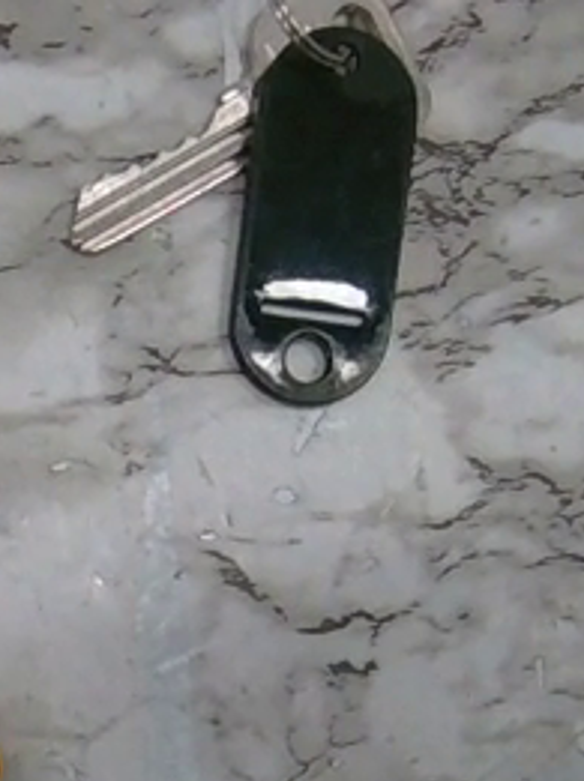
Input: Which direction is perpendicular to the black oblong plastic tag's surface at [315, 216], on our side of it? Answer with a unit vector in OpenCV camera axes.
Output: [0.35, -0.19, -0.92]
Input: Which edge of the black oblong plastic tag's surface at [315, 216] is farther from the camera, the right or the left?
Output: Right
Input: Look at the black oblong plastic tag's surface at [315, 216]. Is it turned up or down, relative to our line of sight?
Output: Up
